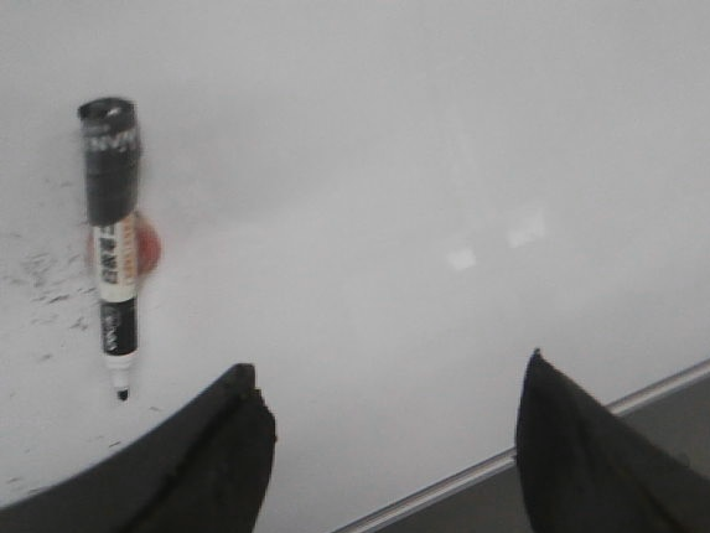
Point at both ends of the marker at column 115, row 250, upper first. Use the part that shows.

column 108, row 97 and column 121, row 400

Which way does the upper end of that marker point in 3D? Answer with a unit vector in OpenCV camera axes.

x=0.15, y=-0.87, z=-0.48

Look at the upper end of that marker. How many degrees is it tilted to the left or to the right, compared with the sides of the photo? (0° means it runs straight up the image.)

3 deg left

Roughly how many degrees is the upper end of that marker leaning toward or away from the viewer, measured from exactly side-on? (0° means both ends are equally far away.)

30 deg toward

